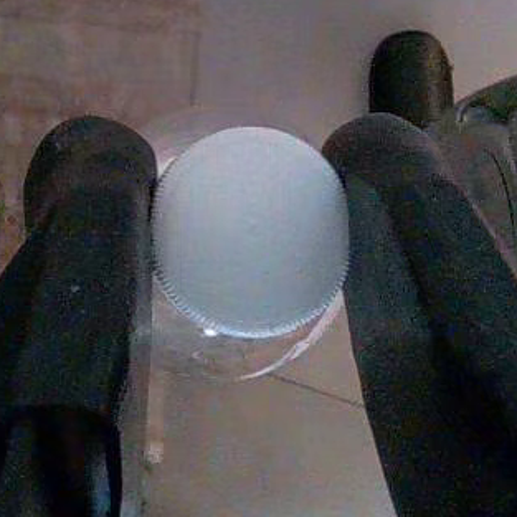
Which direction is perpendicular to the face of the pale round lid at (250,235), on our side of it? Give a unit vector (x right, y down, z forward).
[0.10, -0.09, -0.99]
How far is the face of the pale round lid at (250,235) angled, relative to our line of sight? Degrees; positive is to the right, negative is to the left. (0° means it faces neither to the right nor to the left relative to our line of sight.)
5
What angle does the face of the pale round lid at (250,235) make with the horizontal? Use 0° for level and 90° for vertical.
30 degrees
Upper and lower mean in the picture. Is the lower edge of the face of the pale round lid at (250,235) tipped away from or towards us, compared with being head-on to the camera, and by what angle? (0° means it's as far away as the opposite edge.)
towards us by 7 degrees
